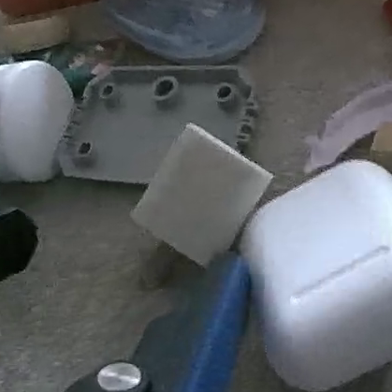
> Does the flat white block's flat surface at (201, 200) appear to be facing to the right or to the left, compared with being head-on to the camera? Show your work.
Normal (right, down, forward): (-0.28, 0.00, -0.96)
Result: left
